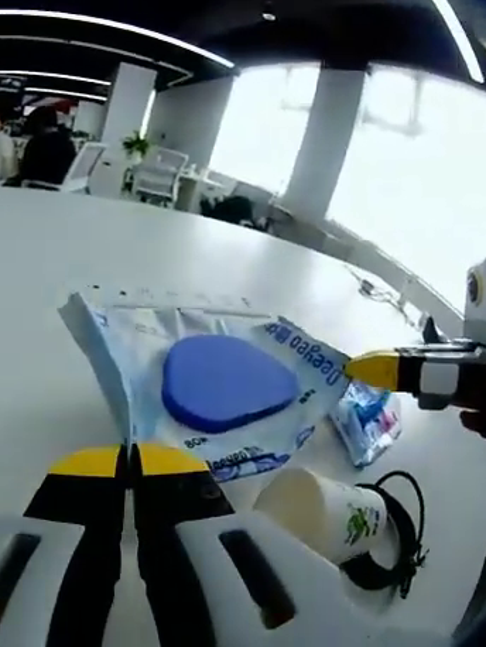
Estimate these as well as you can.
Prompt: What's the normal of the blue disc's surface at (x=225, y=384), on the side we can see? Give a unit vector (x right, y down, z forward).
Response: (0.41, -0.78, -0.48)

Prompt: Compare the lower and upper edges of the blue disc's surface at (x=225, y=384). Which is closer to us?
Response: lower

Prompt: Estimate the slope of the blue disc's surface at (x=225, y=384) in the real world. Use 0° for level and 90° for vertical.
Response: 3°

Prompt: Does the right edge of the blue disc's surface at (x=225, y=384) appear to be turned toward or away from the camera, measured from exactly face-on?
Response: away

